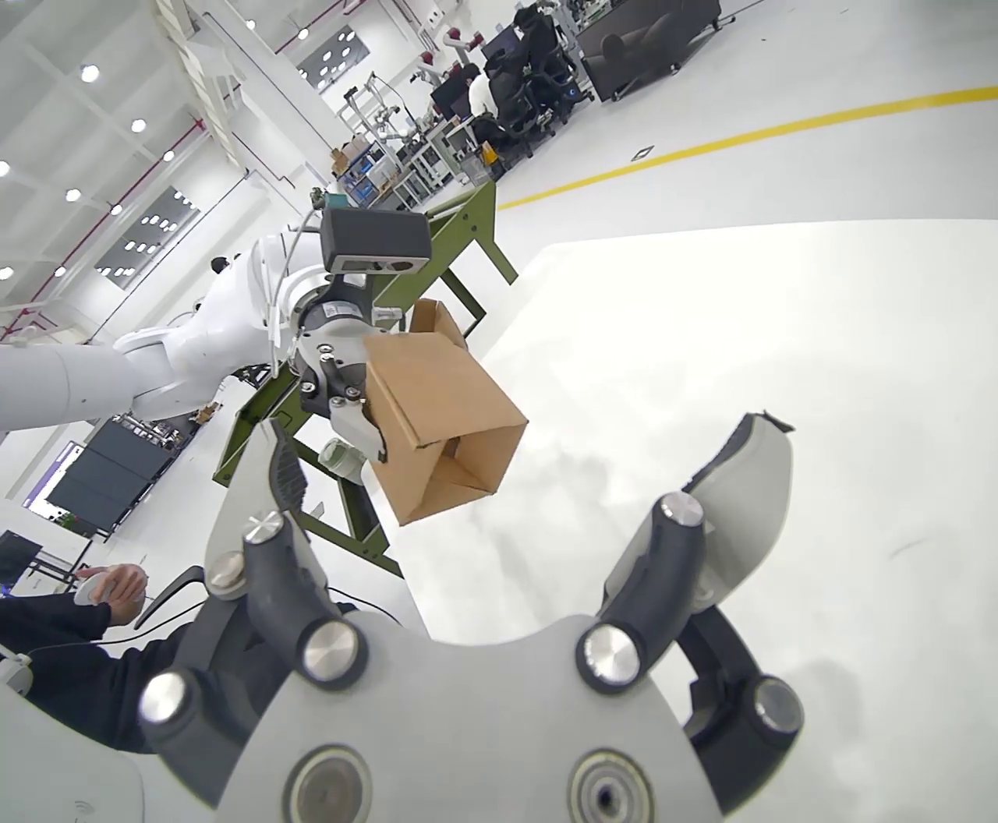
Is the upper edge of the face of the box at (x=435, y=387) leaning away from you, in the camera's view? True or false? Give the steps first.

Normal (right, down, forward): x=0.30, y=-0.75, z=-0.60
Result: True.

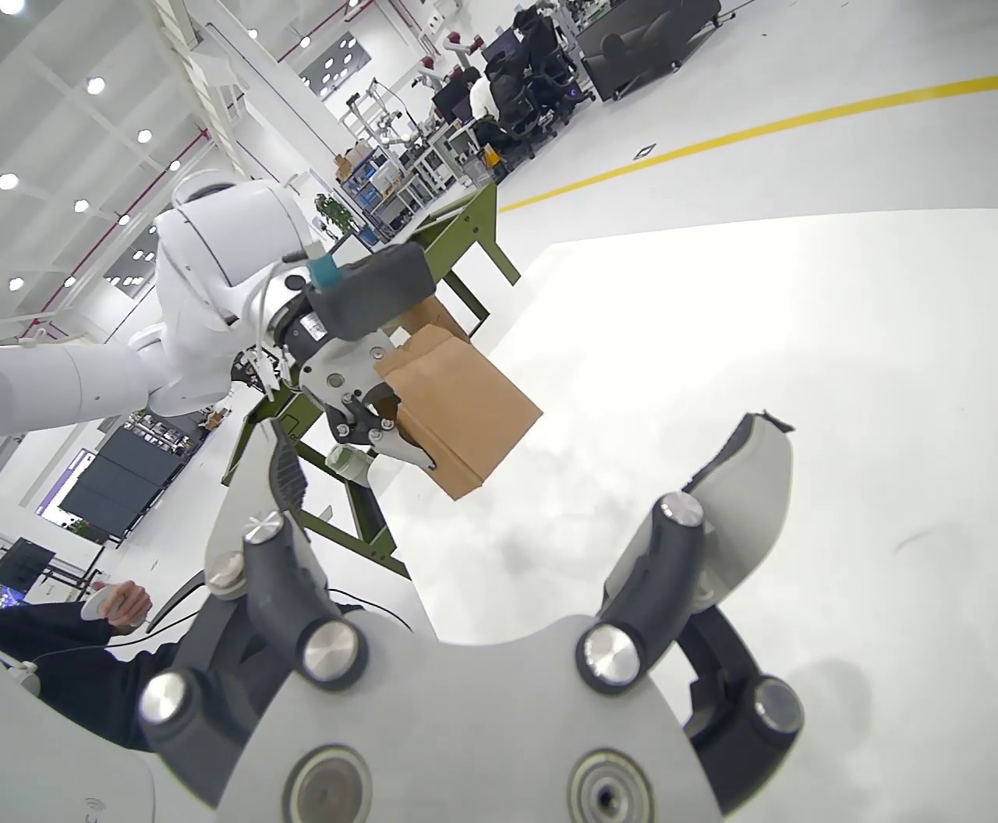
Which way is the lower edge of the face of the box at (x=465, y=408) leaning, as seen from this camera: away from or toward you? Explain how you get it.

Normal (right, down, forward): x=0.34, y=-0.40, z=-0.85
Result: Toward.

